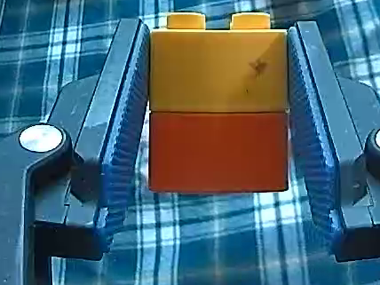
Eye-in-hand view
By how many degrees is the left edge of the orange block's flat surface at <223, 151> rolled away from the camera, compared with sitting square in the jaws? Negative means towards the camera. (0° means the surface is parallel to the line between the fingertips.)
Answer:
-1
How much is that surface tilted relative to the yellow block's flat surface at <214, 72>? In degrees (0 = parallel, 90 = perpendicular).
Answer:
1°
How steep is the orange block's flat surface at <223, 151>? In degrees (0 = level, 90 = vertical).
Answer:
39°
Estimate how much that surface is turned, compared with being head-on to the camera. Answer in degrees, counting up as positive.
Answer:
-18
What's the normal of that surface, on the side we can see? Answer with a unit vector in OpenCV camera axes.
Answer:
[-0.02, 0.30, -0.95]
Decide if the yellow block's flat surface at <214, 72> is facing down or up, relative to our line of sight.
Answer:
Down
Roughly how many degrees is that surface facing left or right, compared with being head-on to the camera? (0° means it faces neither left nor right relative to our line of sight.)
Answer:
Right by 2°
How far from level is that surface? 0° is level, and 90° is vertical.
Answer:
39°
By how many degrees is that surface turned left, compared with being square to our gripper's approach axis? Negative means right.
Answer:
-2
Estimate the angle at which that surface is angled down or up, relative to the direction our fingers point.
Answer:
Up by 24°
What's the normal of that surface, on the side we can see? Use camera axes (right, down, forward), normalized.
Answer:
[-0.01, 0.30, -0.96]
